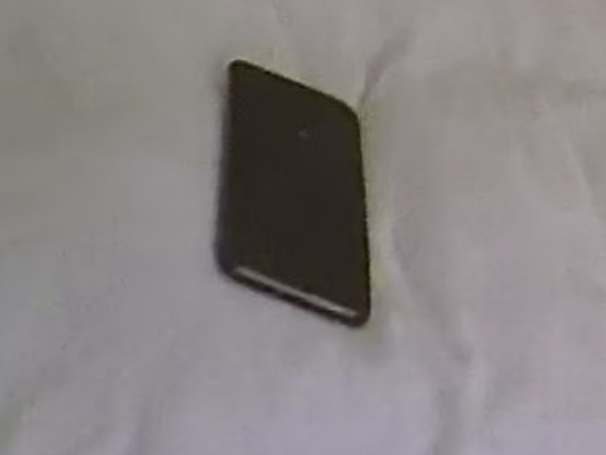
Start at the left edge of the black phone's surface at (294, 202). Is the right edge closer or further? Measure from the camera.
further

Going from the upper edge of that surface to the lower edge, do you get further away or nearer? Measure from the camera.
nearer

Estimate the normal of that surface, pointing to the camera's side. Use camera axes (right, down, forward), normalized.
x=0.32, y=-0.69, z=-0.64

